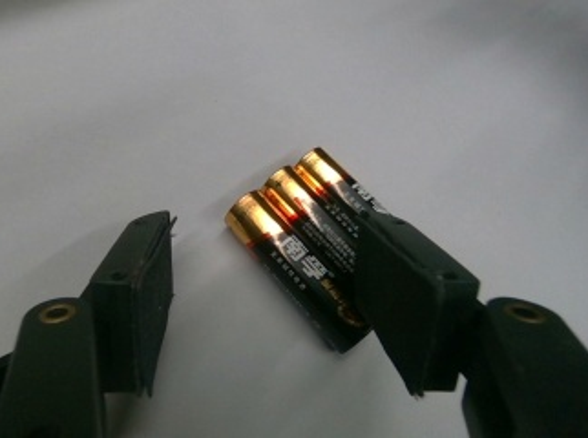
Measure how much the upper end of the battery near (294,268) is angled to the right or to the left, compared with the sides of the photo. 38 degrees left
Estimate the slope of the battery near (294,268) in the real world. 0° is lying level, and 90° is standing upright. 1 degree
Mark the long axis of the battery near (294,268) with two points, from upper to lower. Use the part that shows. (240,199) and (353,344)
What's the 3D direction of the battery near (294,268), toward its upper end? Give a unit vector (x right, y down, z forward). (-0.62, -0.76, 0.19)
